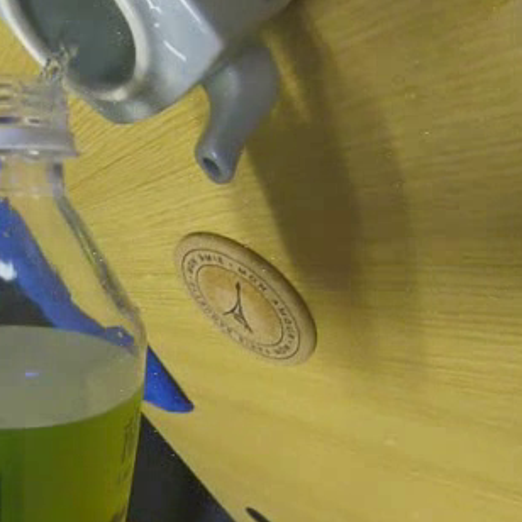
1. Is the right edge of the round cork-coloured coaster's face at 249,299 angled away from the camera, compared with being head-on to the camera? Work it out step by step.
Normal (right, down, forward): x=-0.52, y=0.61, z=-0.59
Result: No.
